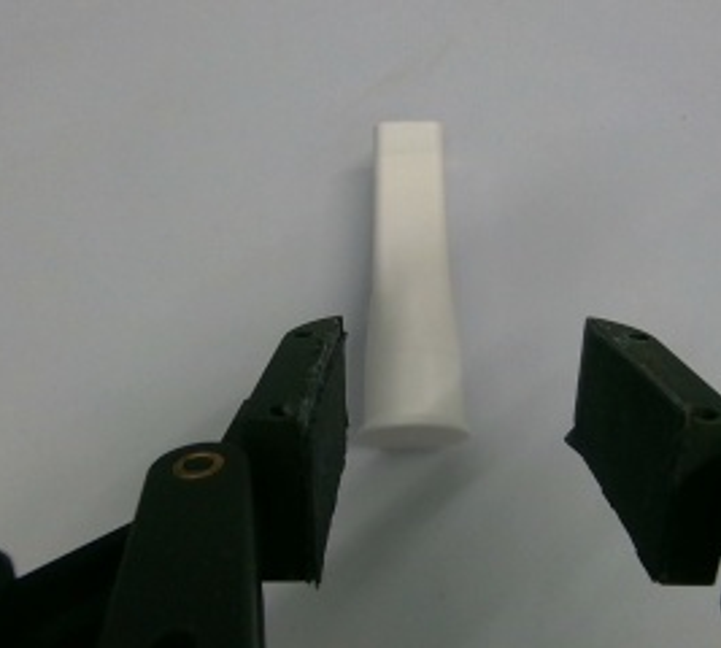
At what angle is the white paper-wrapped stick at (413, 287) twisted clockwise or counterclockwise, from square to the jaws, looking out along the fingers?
counterclockwise by 1 degree

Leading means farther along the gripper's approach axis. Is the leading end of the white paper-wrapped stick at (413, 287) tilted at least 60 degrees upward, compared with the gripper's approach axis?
no

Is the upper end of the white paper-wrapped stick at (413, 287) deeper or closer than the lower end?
deeper

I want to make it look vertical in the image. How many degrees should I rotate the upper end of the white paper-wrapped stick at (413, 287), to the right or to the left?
turn it to the right by 1 degree

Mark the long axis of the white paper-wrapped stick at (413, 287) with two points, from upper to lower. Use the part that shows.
(410, 122) and (416, 447)

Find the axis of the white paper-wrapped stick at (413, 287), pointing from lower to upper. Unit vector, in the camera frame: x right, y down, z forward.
x=0.02, y=-0.91, z=0.41

